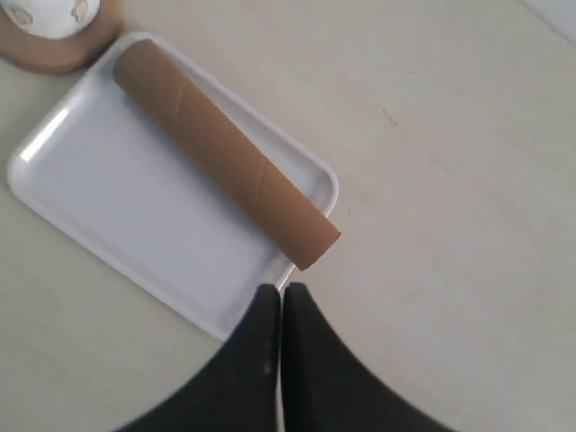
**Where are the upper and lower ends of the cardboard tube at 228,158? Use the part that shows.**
124,51 and 322,254

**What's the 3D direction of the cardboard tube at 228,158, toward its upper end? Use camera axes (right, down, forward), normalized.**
x=-0.70, y=-0.72, z=0.00

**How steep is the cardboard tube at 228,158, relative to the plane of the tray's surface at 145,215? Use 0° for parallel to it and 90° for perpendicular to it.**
2 degrees

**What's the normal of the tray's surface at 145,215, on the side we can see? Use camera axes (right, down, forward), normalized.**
x=0.20, y=-0.14, z=-0.97

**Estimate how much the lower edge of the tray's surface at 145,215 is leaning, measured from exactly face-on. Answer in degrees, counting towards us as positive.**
8

